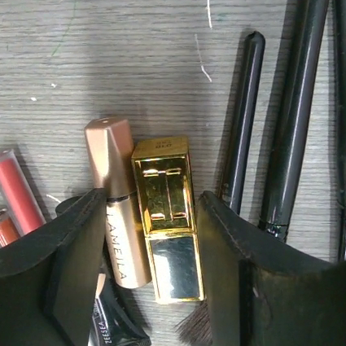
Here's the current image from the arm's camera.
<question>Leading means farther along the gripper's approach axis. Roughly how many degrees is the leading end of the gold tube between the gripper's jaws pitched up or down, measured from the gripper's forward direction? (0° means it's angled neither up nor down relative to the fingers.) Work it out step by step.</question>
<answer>Ends: upper x=161, y=138; lower x=179, y=302
Axis, lower to upper (right, down, forward): (-0.10, -0.95, -0.29)
Fingers: (-0.03, -0.80, 0.60)
Result: 54° up.</answer>
